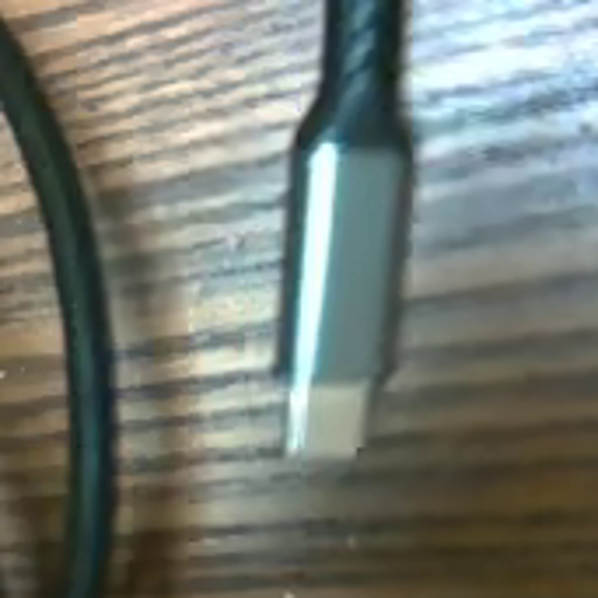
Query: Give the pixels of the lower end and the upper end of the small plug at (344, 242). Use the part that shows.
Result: (324, 457) and (366, 0)
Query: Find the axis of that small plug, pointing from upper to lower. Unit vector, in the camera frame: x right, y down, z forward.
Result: x=-0.06, y=1.00, z=0.00
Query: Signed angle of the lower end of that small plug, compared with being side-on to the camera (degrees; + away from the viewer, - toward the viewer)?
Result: -3
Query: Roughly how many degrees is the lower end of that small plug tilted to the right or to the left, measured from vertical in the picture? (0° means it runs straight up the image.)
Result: 5 deg left.
